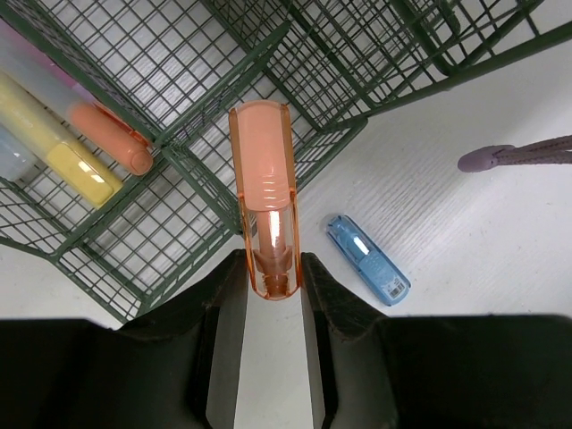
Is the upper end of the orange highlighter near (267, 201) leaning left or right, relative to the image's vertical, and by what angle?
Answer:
Left by 6 degrees.
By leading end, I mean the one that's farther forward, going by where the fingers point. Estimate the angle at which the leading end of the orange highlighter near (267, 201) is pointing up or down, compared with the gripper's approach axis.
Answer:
Up by 38 degrees.
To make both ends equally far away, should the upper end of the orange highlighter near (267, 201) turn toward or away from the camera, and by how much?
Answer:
Turn it toward the camera by 5 degrees.
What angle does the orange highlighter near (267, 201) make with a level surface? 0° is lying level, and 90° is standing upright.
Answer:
10 degrees.
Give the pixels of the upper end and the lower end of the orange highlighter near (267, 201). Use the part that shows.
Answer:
(256, 101) and (278, 299)
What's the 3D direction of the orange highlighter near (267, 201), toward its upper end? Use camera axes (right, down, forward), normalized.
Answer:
(-0.11, -0.99, 0.03)
